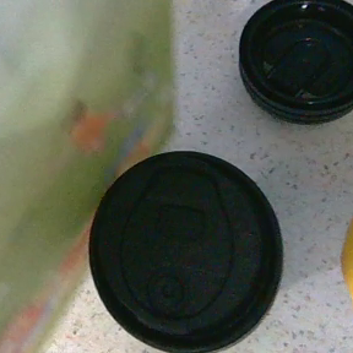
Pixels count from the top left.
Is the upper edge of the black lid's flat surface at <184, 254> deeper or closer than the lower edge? deeper
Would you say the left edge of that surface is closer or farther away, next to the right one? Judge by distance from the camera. farther away
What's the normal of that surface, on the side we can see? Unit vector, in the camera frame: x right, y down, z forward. (-0.18, -0.29, -0.94)
